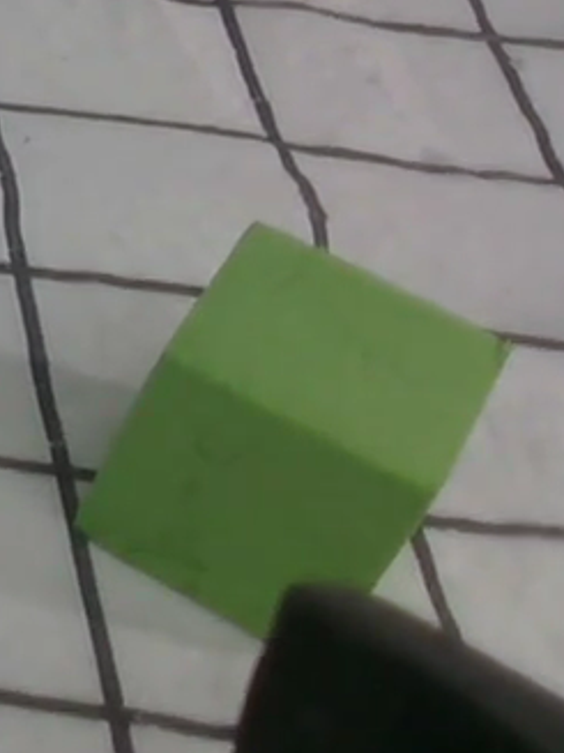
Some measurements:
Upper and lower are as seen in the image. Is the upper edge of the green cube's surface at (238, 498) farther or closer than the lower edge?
Closer

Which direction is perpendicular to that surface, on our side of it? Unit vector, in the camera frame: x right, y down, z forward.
x=-0.26, y=0.53, z=-0.80

